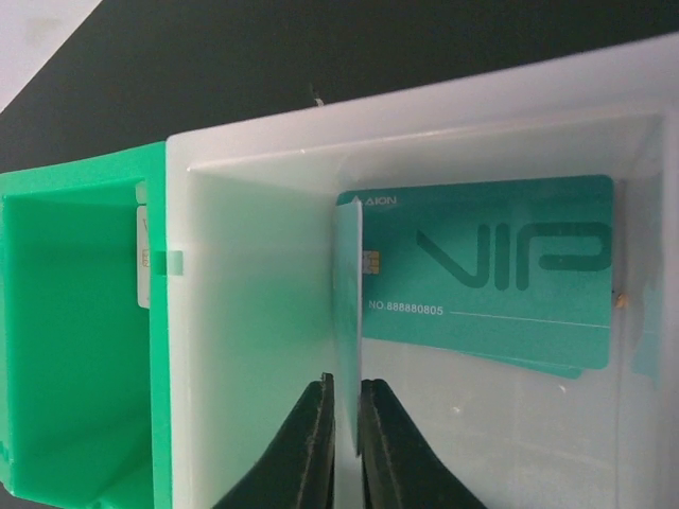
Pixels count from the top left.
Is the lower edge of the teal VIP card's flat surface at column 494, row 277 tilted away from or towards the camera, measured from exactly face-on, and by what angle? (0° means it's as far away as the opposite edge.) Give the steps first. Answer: Normal (right, down, forward): [-0.52, 0.05, -0.85]
Result: away by 6°
